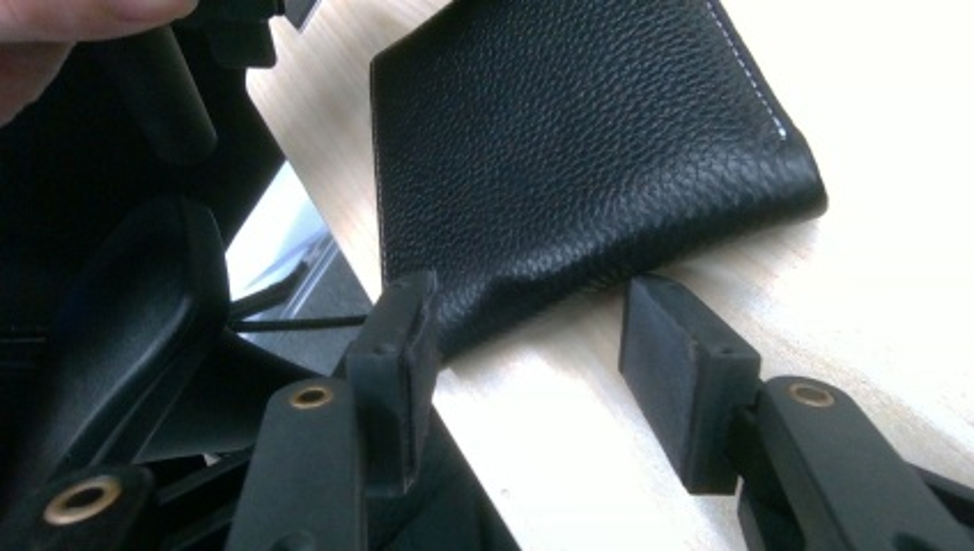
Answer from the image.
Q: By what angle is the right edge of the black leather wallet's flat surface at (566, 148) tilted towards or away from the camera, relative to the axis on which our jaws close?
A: 35 degrees towards
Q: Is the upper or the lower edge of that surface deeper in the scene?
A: Upper
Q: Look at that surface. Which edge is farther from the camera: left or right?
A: Left
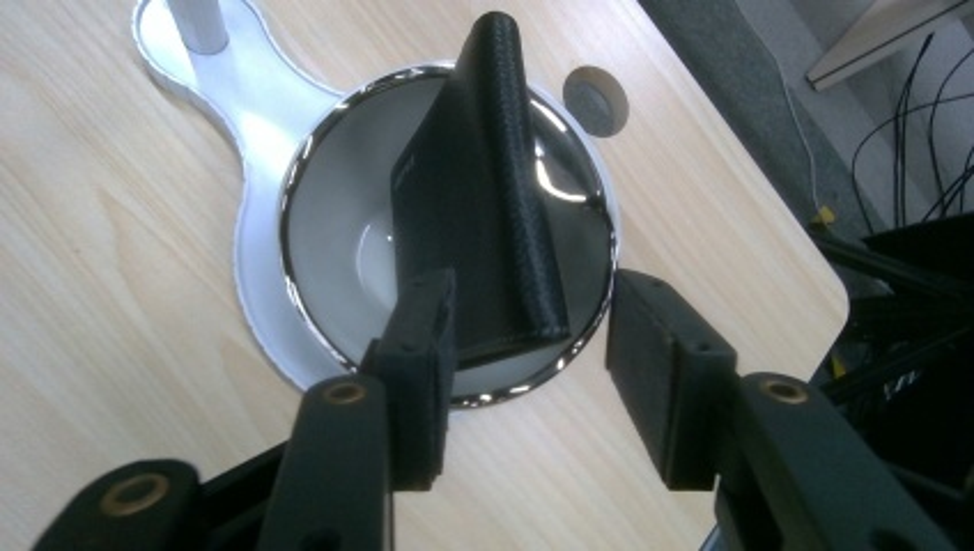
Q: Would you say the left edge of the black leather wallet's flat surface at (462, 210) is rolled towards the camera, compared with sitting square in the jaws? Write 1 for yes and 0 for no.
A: 0
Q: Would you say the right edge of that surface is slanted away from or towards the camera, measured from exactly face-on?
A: Towards
